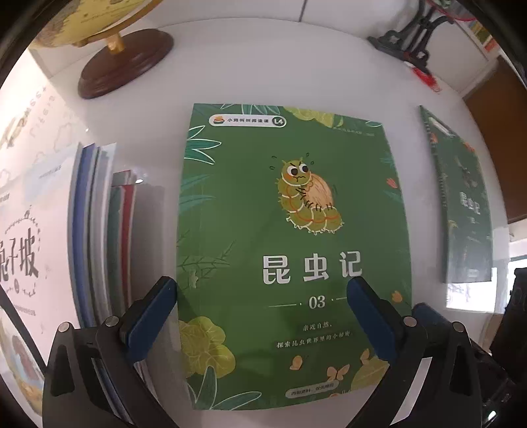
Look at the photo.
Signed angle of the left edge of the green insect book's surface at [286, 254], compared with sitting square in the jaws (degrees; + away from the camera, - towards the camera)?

-5

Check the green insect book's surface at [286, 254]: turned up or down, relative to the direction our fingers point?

Up.

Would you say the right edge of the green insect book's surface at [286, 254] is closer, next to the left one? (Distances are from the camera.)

No.

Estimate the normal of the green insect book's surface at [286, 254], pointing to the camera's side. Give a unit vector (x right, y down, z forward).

x=0.11, y=-0.26, z=-0.96

